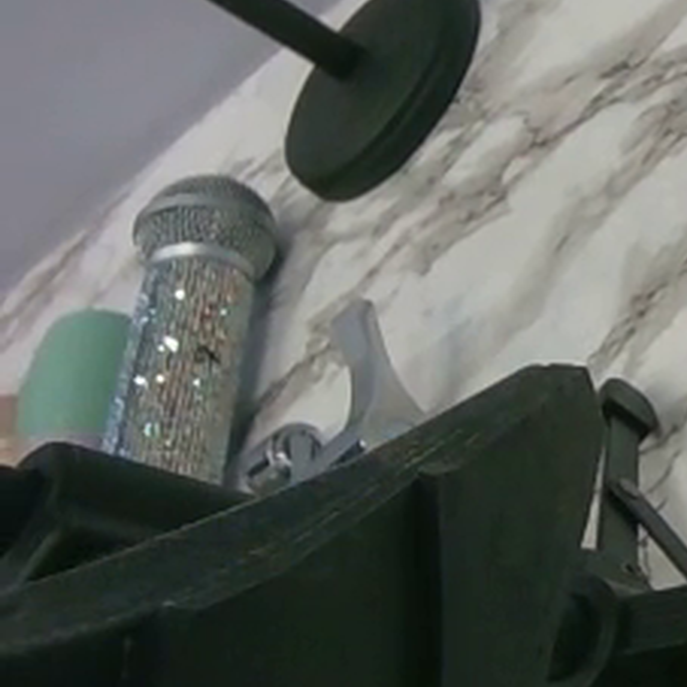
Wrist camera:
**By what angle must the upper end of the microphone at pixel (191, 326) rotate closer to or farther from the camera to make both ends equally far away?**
turn it 33 degrees closer to the camera

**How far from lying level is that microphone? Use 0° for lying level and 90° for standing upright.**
2 degrees

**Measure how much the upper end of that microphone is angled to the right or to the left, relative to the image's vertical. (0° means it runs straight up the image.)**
11 degrees right

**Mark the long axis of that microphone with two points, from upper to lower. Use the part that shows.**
(221, 178) and (160, 480)

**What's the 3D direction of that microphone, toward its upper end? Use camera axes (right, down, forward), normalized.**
x=0.07, y=-0.85, z=0.53

